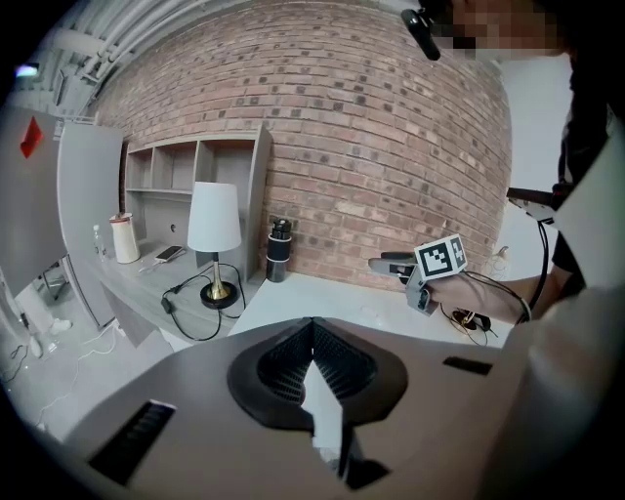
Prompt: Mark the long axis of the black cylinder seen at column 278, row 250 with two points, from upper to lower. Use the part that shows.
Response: column 283, row 218 and column 274, row 281

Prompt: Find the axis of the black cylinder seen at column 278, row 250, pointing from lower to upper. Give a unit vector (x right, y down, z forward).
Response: [0.19, -0.93, -0.31]

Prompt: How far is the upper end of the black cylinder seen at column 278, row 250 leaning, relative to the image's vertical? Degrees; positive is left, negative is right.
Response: -8

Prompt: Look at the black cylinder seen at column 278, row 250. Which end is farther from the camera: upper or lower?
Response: lower

